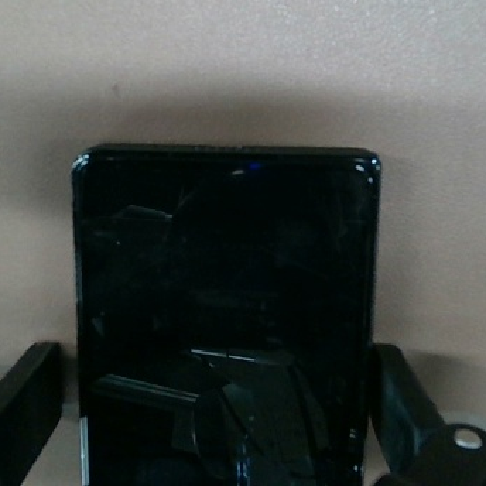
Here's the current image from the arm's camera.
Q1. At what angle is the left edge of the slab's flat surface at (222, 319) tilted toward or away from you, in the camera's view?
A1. 6 degrees away.

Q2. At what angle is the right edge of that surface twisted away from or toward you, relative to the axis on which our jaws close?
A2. 2 degrees toward.

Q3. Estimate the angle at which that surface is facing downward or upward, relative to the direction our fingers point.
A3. 2 degrees down.

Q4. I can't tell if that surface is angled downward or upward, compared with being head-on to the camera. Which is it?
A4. Down.

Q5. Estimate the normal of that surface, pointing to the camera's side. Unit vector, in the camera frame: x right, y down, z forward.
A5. x=-0.05, y=0.28, z=-0.96

